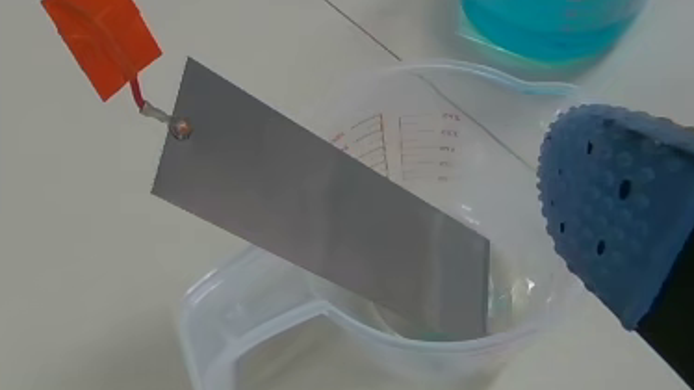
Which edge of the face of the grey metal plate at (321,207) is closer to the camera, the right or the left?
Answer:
The left edge.
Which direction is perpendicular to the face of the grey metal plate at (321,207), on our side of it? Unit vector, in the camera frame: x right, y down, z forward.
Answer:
x=0.75, y=-0.09, z=-0.65
